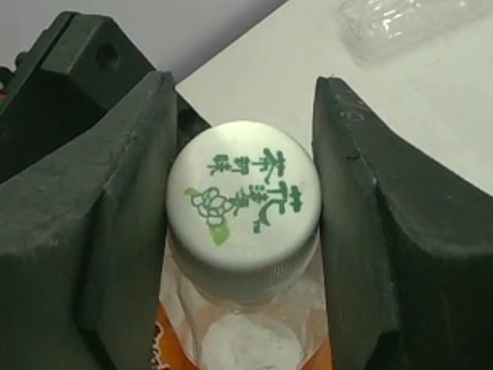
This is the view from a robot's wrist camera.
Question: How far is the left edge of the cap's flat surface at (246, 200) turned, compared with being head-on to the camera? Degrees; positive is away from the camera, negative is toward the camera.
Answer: 4

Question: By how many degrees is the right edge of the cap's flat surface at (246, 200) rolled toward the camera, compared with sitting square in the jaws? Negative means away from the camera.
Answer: 3

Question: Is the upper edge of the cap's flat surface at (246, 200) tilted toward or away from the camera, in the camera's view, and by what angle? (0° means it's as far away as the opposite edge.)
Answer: 20° away

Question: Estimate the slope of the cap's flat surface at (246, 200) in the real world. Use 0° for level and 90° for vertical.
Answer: 12°

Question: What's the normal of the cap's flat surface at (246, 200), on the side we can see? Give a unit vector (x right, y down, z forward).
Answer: x=-0.06, y=-0.36, z=-0.93

